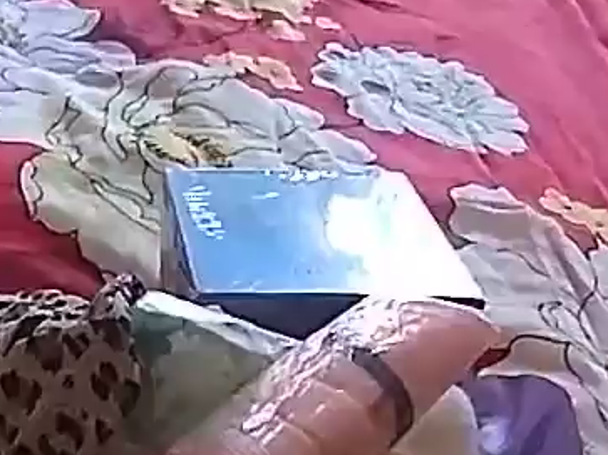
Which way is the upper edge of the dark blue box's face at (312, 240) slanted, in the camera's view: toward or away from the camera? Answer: away
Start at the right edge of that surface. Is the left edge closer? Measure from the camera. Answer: yes
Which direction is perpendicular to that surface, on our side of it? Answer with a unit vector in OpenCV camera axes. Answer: [0.12, -0.87, -0.48]
